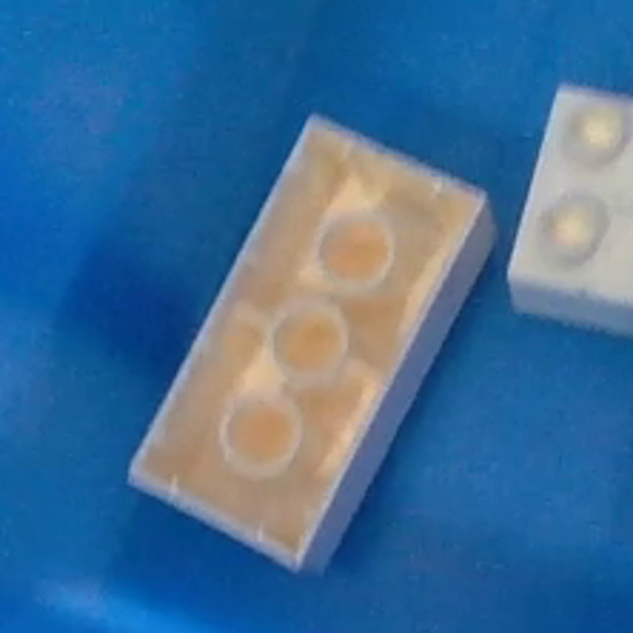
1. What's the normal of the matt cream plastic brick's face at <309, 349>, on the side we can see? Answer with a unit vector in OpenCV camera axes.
[-0.25, -0.26, -0.93]
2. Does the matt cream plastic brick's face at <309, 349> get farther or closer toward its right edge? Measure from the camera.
Closer.
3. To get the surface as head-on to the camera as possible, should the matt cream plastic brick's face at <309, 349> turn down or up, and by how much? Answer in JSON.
{"turn": "down", "degrees": 14}
